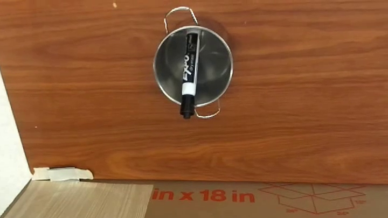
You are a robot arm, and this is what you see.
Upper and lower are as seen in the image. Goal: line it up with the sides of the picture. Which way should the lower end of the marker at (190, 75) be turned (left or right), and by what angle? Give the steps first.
Ends: lower (186, 118); upper (194, 29)
Result: Turn it right by 5 deg
